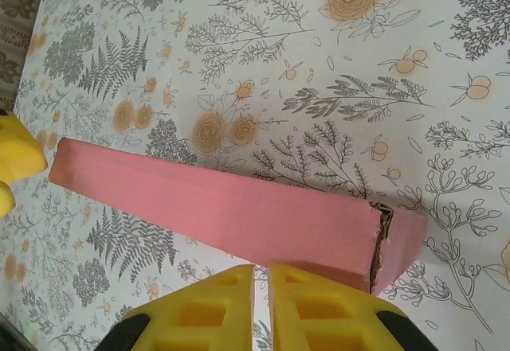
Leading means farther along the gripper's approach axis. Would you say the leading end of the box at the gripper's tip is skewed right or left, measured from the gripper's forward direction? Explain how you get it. Ends: left x=53, y=158; right x=420, y=263
Axis, right to left (right, down, forward): (-0.81, -0.16, 0.56)
Fingers: (0.00, -0.47, 0.88)
Result: left
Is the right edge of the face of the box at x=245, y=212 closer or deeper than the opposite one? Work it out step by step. Normal (right, down, forward): (-0.55, -0.13, -0.83)
Result: closer
